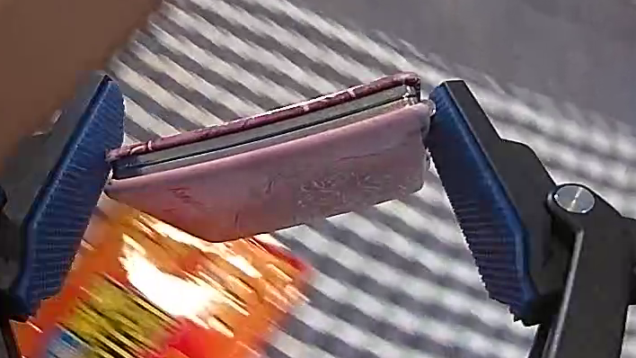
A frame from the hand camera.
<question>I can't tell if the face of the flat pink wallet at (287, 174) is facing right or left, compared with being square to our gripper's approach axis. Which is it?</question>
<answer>Right.</answer>
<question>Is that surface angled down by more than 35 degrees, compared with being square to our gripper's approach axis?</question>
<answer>No.</answer>
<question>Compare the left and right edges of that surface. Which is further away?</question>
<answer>Right.</answer>
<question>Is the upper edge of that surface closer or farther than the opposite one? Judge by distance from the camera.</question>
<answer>Closer.</answer>
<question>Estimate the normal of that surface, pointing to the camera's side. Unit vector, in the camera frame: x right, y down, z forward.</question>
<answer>(0.23, 0.84, -0.49)</answer>
